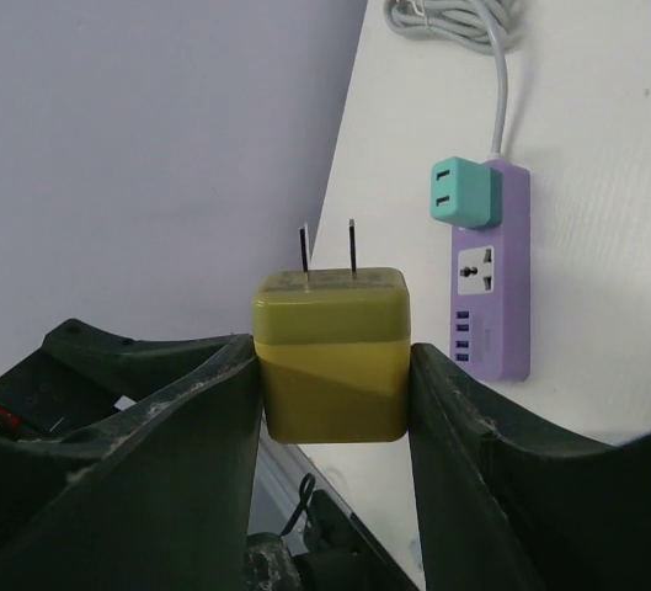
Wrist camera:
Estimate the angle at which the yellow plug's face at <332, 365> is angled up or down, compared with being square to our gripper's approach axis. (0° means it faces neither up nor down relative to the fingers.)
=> up by 31 degrees
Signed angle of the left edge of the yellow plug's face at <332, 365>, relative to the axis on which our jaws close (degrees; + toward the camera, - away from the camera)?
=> -3
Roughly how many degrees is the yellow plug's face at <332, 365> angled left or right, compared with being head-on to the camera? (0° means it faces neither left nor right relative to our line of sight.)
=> left by 4 degrees
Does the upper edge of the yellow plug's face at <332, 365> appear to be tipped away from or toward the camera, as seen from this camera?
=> toward
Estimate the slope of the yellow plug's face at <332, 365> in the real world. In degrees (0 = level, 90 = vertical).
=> 58 degrees
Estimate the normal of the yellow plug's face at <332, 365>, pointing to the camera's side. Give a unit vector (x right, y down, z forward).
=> x=-0.08, y=0.33, z=-0.94
